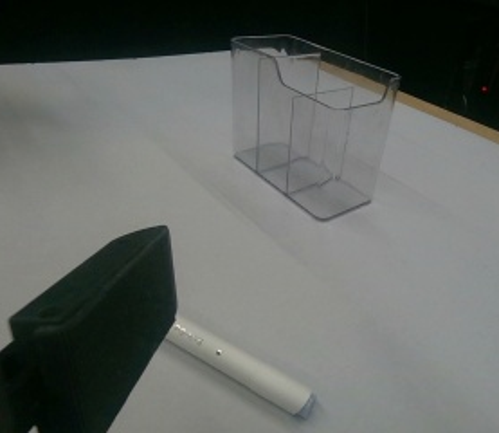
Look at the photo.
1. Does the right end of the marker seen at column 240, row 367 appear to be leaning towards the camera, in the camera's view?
Yes
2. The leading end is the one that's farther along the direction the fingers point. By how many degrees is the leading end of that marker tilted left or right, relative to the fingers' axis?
65° left
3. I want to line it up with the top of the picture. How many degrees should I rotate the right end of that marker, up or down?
Turn it 29° up
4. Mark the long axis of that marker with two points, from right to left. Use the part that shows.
column 311, row 407 and column 170, row 327
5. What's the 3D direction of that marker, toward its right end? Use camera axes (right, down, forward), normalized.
[0.83, 0.35, -0.44]
